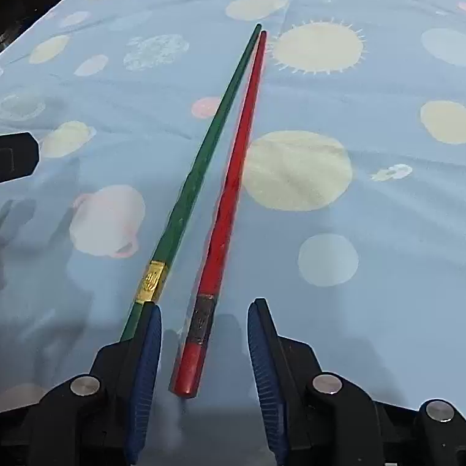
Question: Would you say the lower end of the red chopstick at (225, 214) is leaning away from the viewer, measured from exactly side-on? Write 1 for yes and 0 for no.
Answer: 0

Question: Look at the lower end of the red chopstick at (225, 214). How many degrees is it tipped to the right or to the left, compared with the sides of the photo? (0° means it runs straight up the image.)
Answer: 13 degrees to the left

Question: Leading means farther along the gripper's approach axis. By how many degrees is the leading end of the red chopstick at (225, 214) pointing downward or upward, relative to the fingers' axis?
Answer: 43 degrees upward

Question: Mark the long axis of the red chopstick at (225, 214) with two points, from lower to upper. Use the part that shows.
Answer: (182, 397) and (264, 30)

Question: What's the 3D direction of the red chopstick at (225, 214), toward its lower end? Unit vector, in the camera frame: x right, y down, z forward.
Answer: x=-0.18, y=0.84, z=-0.51

